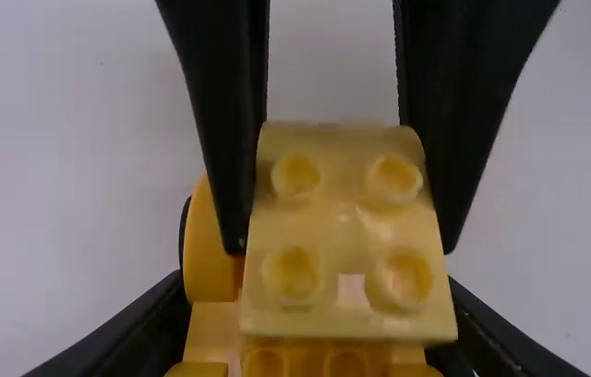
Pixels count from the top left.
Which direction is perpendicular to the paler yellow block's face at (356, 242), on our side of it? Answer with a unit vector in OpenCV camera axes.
[0.01, -0.35, -0.94]
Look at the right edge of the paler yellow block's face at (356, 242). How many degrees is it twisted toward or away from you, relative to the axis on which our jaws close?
2 degrees away from me
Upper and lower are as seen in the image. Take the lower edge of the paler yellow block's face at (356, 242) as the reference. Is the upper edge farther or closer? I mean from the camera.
farther
